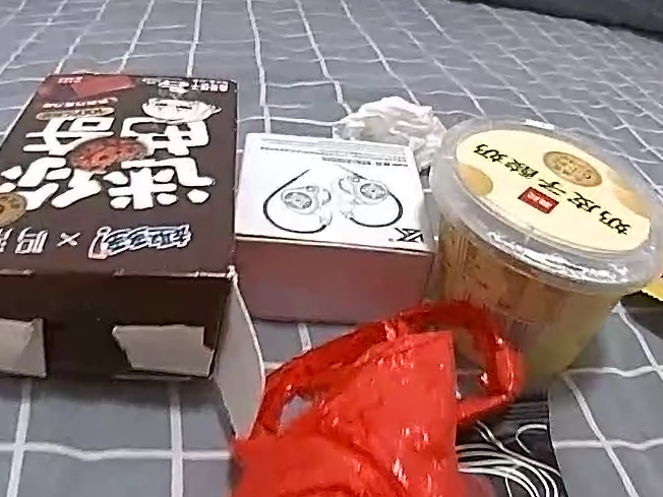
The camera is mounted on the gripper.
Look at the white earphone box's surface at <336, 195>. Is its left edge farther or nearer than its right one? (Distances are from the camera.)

Nearer.

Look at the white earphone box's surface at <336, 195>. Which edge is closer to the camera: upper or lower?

The lower edge.

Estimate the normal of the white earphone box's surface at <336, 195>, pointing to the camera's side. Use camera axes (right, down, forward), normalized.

(0.12, -0.75, -0.64)

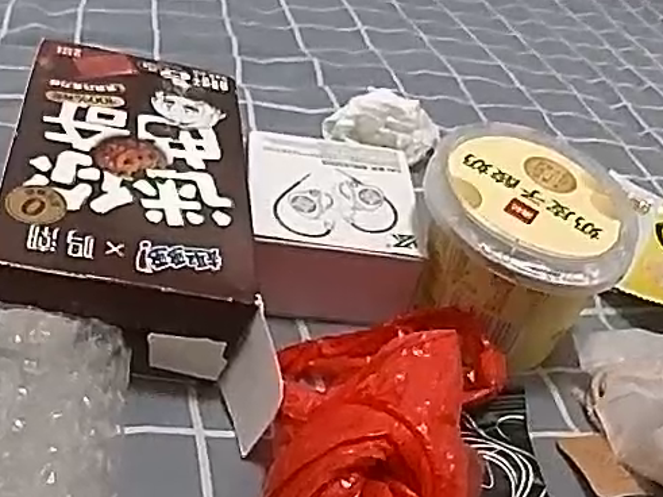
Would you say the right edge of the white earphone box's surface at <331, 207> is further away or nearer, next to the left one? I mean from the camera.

Further away.

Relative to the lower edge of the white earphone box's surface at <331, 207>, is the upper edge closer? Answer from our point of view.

No.

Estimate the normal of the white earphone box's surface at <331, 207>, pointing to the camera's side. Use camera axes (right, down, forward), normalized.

(0.22, -0.73, -0.64)

